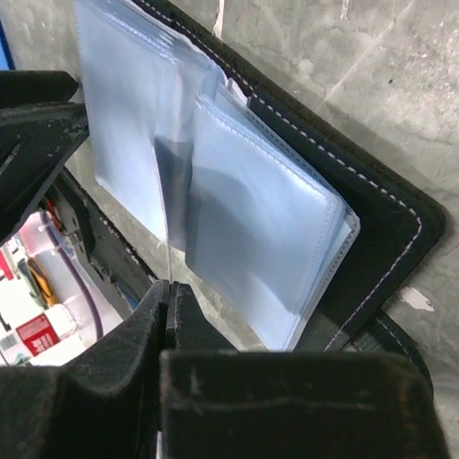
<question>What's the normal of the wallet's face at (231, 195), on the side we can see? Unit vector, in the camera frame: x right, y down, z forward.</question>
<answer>[-0.75, 0.46, -0.48]</answer>
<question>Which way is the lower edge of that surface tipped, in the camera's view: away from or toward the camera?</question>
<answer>Away.</answer>
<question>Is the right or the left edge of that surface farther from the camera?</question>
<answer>Left.</answer>
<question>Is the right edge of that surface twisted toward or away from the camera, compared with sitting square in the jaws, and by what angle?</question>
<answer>Toward by 51°.</answer>
